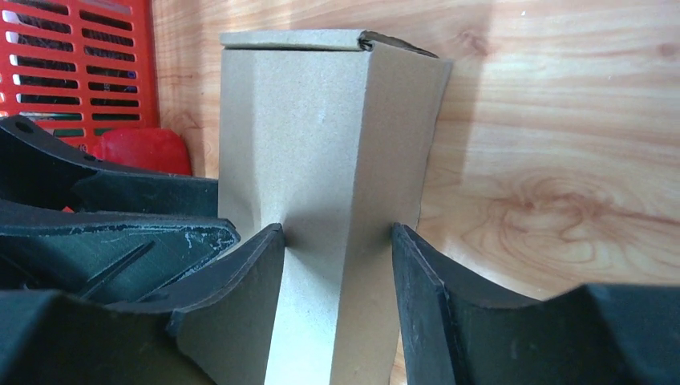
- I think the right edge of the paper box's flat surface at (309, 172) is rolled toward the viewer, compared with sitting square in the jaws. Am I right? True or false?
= true
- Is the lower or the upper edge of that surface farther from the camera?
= the lower edge
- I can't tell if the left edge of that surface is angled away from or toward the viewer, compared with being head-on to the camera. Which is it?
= away from the viewer
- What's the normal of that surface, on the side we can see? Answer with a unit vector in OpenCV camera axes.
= x=-0.65, y=0.16, z=-0.74
